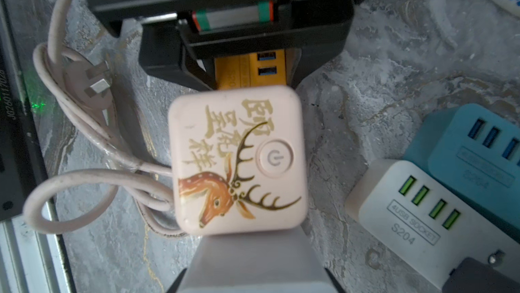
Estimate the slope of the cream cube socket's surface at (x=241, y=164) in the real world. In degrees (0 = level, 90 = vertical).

7 deg

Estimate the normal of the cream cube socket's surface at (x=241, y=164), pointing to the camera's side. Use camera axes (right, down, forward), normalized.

[0.00, 0.04, -1.00]

